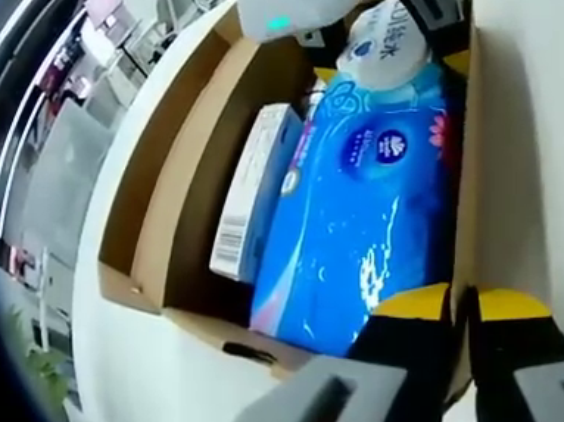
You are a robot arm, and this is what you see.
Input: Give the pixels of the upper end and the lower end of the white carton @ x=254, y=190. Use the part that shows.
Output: x=286, y=103 and x=233, y=279
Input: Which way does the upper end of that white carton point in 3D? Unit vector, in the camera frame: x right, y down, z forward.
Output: x=0.26, y=-0.92, z=0.28
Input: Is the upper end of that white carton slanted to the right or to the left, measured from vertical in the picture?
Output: Right.
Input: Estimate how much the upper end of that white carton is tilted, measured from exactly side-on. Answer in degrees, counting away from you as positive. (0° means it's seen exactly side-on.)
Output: 20
